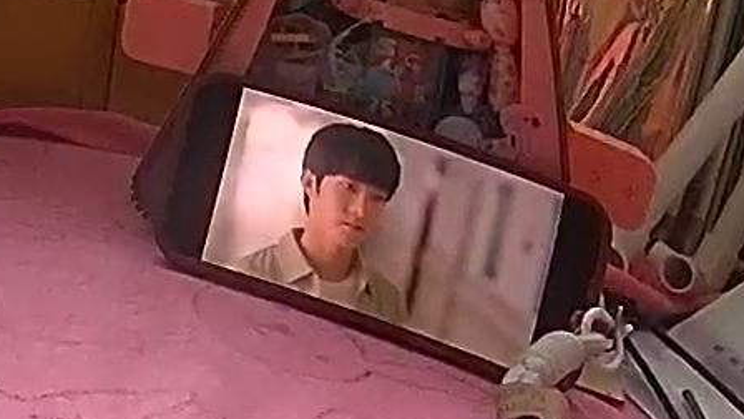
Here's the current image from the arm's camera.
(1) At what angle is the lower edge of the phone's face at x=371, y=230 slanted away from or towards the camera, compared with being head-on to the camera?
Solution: Towards the camera by 13 degrees
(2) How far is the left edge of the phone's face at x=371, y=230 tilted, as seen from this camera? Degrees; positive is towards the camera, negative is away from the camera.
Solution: 3
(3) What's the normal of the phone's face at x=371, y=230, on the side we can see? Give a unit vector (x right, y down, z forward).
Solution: [0.06, -0.24, -0.97]
